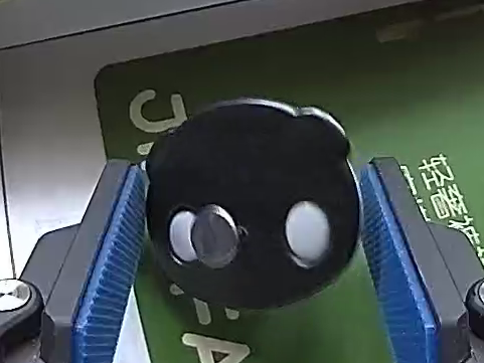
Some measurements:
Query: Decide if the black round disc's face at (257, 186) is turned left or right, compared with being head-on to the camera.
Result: Left
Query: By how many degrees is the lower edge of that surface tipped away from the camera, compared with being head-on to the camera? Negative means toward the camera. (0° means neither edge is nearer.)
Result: 7
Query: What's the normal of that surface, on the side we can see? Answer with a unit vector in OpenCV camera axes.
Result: x=-0.22, y=0.12, z=-0.97
